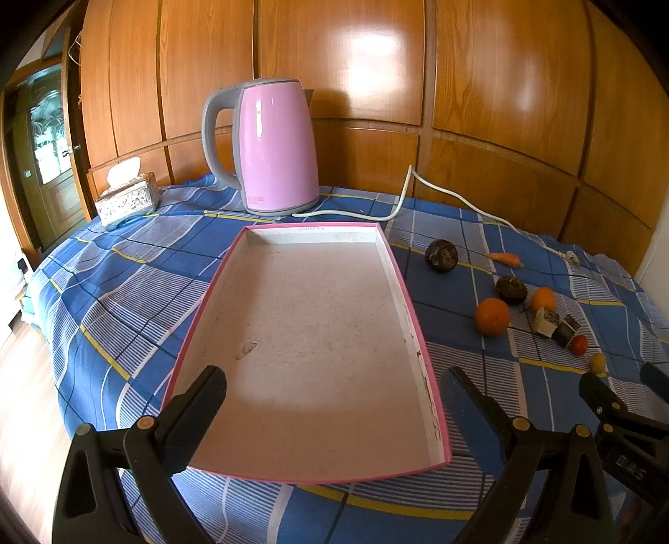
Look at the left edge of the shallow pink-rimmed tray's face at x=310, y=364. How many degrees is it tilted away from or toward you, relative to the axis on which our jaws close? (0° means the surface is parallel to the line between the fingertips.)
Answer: 1 degree away.
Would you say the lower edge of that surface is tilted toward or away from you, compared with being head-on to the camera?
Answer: Toward.
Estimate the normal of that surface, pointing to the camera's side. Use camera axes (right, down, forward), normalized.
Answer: x=0.01, y=-0.81, z=-0.59
